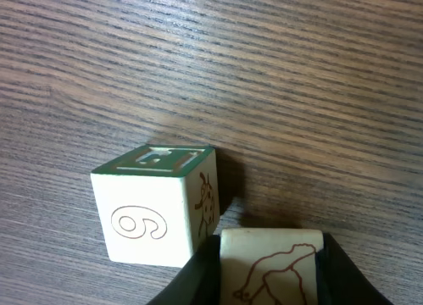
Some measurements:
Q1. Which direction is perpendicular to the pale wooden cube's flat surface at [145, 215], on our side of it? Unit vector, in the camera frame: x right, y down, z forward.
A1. (-0.32, 0.29, -0.90)

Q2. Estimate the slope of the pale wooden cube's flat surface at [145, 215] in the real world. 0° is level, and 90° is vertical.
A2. 0 degrees

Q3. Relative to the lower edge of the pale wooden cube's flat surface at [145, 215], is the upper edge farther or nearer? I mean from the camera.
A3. Nearer

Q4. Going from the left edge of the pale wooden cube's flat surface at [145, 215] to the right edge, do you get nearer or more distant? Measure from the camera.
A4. Nearer

